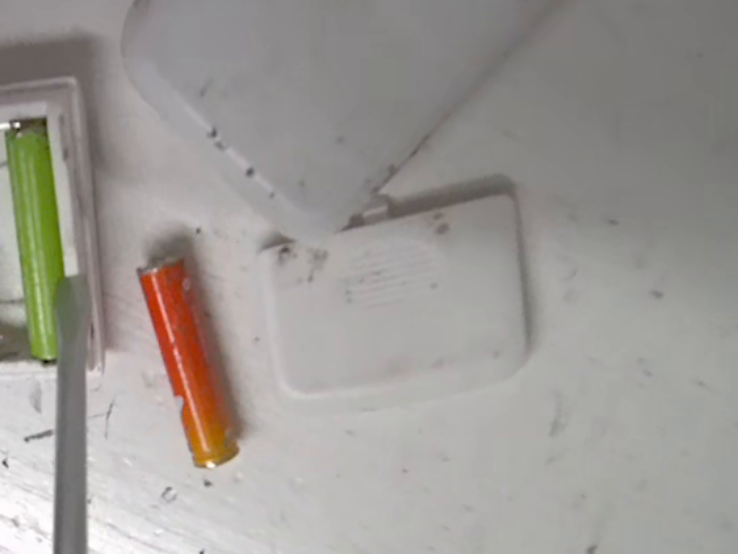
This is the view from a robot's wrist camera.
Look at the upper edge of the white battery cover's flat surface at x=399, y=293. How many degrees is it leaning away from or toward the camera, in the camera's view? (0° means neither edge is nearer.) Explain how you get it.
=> Normal (right, down, forward): [0.09, 0.14, -0.99]
Result: 9° toward the camera.
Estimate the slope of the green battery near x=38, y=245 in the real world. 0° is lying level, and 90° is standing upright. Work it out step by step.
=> Ends: lower x=48, y=362; upper x=27, y=121
Axis, upper to lower (right, down, forward): [0.00, 0.99, 0.16]
Up: [0.08, 0.16, -0.98]
Result: 0°.
